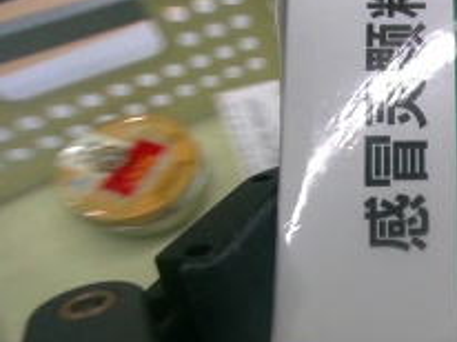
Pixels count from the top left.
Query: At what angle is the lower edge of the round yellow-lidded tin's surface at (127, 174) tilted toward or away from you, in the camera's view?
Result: toward me by 35°
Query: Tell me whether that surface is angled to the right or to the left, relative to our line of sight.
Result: to the left
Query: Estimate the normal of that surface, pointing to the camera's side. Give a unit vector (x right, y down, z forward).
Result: (-0.26, -0.54, -0.80)
